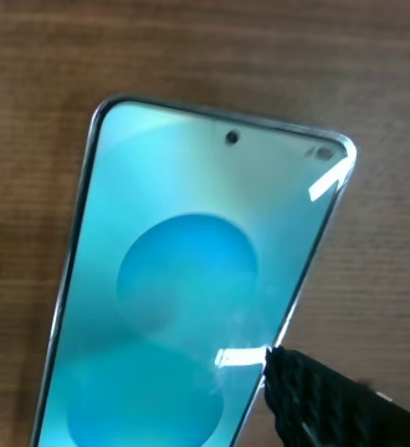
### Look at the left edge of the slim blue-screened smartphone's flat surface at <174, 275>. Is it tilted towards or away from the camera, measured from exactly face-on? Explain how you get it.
Normal (right, down, forward): x=0.35, y=0.34, z=-0.87
Result: Towards

